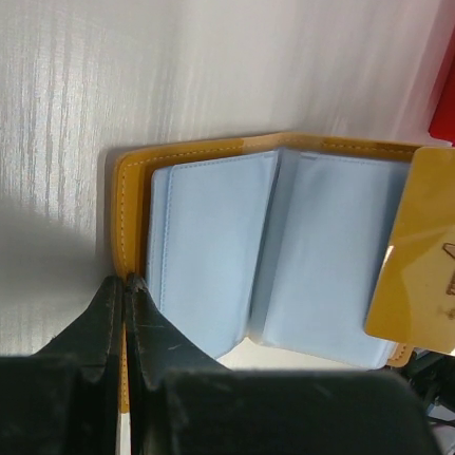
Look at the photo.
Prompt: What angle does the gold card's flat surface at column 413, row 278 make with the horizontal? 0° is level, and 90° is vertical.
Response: 65 degrees

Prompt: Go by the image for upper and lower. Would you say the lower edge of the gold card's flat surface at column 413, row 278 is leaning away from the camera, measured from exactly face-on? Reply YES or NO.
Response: YES

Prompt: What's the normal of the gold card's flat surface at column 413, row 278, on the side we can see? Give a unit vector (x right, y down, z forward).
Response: (-0.34, 0.33, -0.88)

